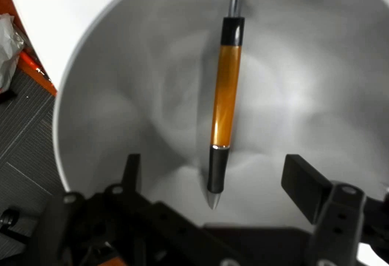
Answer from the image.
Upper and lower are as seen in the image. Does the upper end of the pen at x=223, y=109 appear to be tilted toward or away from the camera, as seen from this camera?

toward

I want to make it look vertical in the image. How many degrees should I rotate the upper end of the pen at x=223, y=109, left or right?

turn it left by 6 degrees

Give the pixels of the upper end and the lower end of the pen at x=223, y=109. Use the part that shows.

x=235, y=0 and x=212, y=208

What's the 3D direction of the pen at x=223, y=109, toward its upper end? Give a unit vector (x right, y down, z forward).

[0.06, -0.90, -0.42]

